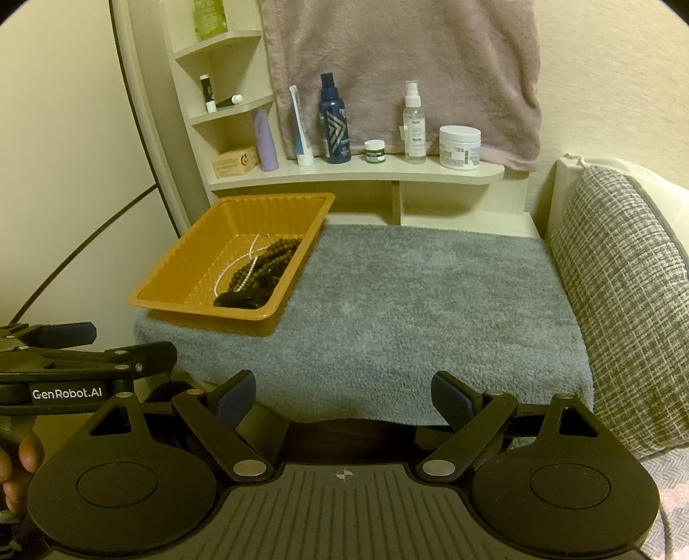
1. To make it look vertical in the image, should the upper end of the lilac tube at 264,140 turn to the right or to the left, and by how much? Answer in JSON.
{"turn": "right", "degrees": 12}
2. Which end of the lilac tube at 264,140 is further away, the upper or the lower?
The lower end.
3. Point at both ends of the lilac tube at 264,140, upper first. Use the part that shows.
258,109 and 271,171
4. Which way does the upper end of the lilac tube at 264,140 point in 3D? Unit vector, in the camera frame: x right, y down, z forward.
(-0.12, -0.81, -0.58)
